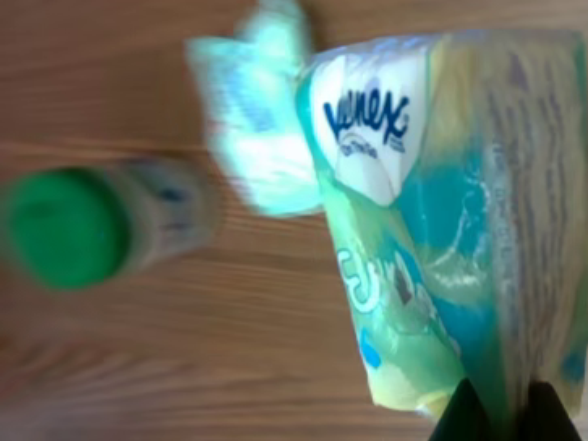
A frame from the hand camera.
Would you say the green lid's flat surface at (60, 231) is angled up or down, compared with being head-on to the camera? down
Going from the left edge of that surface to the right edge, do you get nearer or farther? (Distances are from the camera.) nearer
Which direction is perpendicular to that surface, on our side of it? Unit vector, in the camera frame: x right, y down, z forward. x=-0.51, y=0.19, z=-0.84
